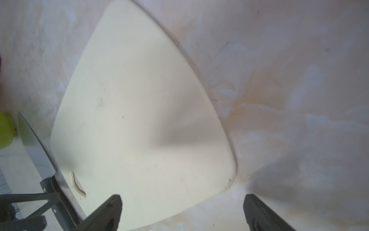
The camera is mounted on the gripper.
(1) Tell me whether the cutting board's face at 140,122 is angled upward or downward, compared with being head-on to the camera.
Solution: down
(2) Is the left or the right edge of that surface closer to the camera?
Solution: right
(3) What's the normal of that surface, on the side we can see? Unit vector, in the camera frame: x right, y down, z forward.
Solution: (-0.40, 0.22, -0.89)
